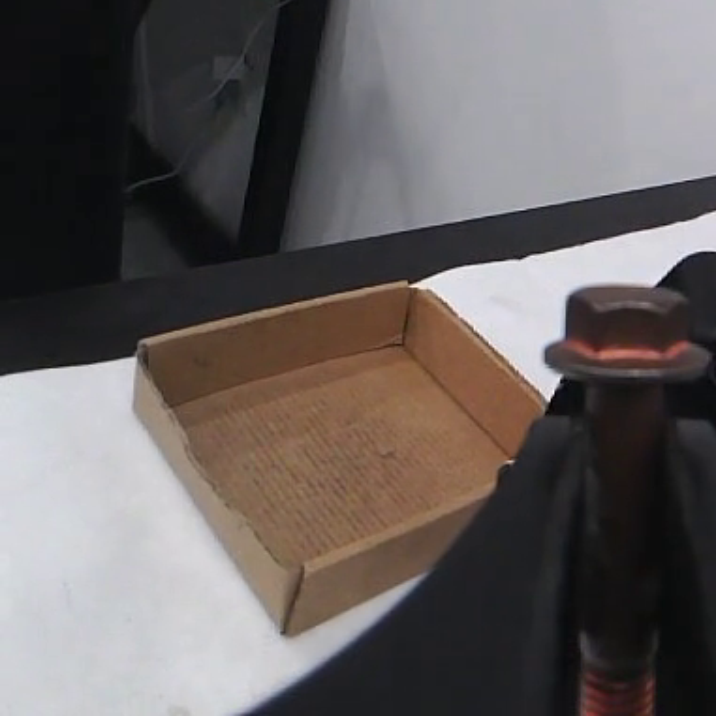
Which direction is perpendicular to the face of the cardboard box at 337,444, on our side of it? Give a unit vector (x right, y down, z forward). (0.16, -0.78, -0.61)
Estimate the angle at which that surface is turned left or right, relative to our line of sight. 12 degrees right
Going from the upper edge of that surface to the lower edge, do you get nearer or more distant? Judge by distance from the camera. nearer
